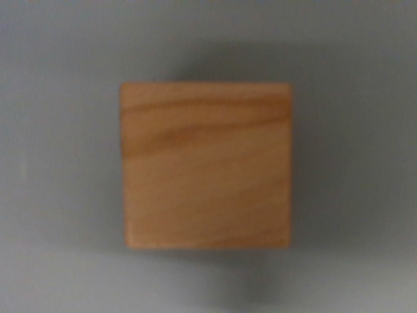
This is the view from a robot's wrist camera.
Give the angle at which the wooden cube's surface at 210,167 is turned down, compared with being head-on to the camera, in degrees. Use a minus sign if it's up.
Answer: 2
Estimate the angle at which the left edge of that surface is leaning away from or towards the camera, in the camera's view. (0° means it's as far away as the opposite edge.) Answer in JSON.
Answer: {"direction": "away", "degrees": 3}
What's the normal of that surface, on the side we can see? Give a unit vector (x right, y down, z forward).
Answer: x=-0.05, y=0.01, z=-1.00
